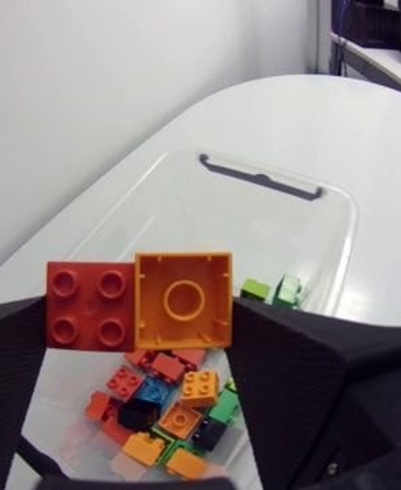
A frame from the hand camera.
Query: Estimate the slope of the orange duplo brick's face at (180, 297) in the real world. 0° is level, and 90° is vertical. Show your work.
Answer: Normal (right, down, forward): x=0.21, y=-0.05, z=-0.98
Up: x=-0.06, y=-0.61, z=-0.79
Result: 37 degrees
